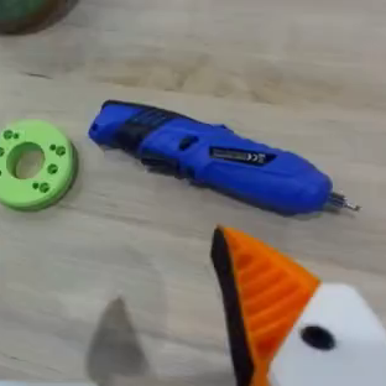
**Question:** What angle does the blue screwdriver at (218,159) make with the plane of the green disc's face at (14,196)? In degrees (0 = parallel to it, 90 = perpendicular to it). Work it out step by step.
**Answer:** Ends: right (357,212); left (96,112)
Axis, left to right (right, down, forward): [0.91, 0.39, -0.16]
Other normal: [0.01, -0.33, -0.94]
Result: 2 degrees

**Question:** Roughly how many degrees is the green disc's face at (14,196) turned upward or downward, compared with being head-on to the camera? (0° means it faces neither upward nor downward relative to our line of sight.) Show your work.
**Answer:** Normal (right, down, forward): [0.01, -0.33, -0.94]
Result: 20 degrees up

